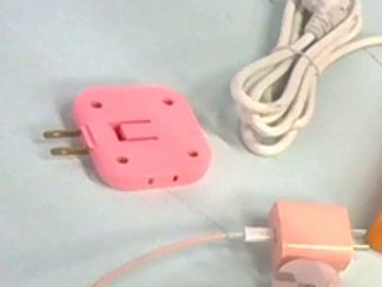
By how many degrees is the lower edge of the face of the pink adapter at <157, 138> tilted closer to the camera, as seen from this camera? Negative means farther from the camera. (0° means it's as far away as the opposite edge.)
35
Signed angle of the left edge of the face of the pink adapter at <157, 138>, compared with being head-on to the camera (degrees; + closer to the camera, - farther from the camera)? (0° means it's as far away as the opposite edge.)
10
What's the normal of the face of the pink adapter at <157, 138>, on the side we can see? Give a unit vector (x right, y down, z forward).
[0.16, -0.56, -0.81]
